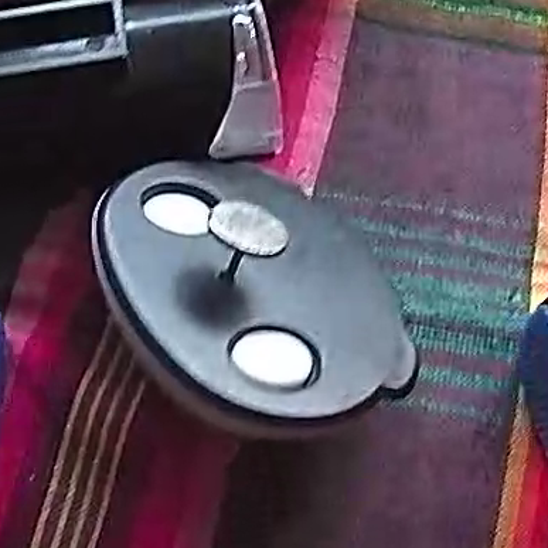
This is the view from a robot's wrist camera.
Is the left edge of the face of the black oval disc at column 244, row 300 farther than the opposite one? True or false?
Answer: false
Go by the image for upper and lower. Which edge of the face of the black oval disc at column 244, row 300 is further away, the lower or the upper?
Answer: the upper edge
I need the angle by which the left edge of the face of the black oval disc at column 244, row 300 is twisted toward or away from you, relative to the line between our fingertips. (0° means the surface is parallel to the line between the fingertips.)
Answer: toward me by 17°
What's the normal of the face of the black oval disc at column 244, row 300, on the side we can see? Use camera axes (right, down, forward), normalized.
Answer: x=0.31, y=-0.65, z=-0.69
